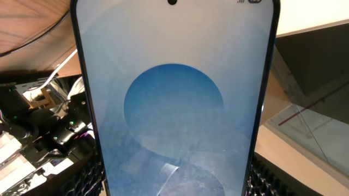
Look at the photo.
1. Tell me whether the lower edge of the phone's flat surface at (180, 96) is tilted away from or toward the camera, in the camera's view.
away
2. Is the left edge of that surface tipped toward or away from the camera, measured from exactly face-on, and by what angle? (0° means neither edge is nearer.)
0 degrees
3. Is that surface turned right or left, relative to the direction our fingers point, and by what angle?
1 degree left
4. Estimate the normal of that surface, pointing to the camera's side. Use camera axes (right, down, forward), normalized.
x=-0.03, y=0.32, z=-0.95
